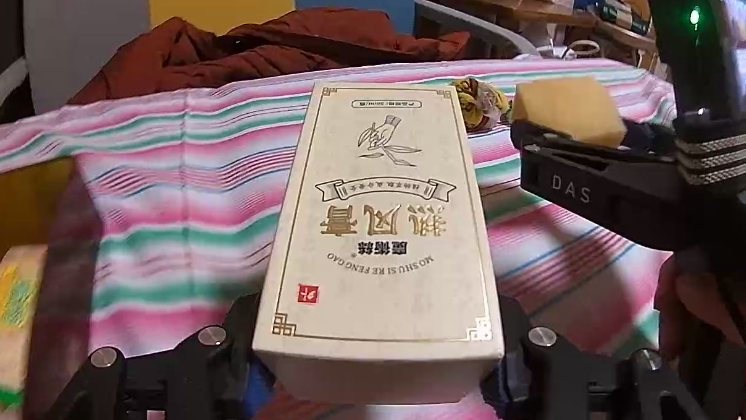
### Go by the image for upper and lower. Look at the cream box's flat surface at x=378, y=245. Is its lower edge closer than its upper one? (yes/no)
yes

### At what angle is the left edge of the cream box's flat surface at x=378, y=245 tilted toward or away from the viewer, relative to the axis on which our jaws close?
away by 1°

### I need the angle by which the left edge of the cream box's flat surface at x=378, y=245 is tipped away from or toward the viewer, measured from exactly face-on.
0°

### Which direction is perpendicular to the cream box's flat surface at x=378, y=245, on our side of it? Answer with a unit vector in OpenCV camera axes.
(0.00, -0.58, -0.81)

